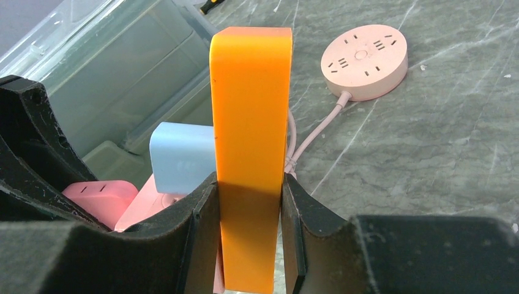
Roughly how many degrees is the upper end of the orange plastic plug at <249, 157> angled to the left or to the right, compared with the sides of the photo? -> left by 1 degree
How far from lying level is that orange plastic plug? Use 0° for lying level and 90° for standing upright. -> 51 degrees
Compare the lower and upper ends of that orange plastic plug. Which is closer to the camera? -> upper
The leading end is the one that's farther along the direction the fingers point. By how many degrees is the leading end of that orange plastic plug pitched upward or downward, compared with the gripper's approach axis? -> up by 69 degrees
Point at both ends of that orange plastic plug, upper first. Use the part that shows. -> <248, 27> and <251, 293>
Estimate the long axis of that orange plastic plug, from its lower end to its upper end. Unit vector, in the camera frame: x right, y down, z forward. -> [0.01, -0.87, -0.49]
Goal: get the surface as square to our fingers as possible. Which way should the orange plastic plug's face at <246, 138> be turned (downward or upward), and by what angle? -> turn it down by 20 degrees
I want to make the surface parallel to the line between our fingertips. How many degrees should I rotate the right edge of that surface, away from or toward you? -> turn it away from me by 2 degrees
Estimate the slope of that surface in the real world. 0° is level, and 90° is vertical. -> 63 degrees
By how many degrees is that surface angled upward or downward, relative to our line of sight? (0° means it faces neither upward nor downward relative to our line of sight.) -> down by 28 degrees
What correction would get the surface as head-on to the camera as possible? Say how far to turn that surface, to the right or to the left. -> turn it right by 6 degrees
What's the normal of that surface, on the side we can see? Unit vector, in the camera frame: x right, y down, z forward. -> [-0.06, 0.50, -0.87]
